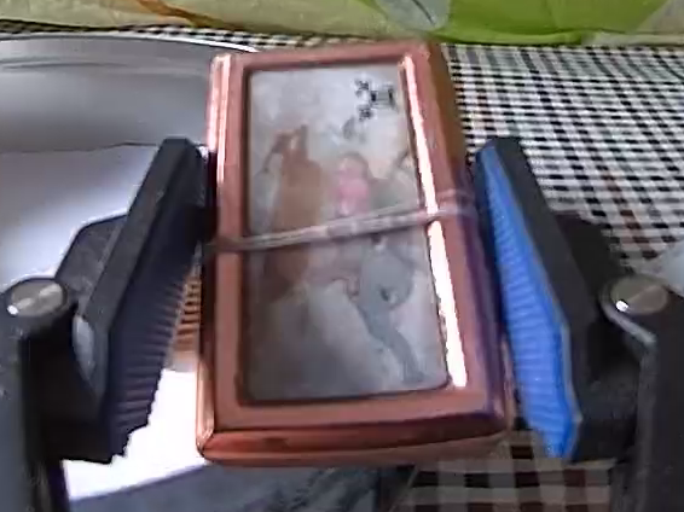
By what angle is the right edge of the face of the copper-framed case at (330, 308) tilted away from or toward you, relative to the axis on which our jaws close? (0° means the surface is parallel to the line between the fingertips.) Toward by 1°
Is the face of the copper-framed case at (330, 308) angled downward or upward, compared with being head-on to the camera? Up
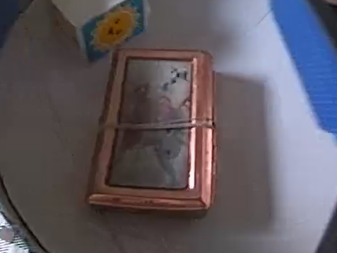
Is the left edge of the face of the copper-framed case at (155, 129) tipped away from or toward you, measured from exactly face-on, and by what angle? Away by 1°
